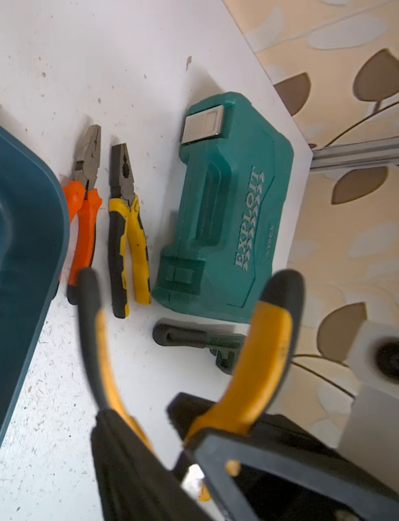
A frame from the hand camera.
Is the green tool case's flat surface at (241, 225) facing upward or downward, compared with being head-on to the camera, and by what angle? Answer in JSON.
{"direction": "down", "degrees": 6}
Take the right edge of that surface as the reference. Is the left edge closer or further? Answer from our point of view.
closer
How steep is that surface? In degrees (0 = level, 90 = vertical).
1 degree
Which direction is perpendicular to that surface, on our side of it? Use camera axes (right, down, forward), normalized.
x=0.88, y=0.10, z=-0.47
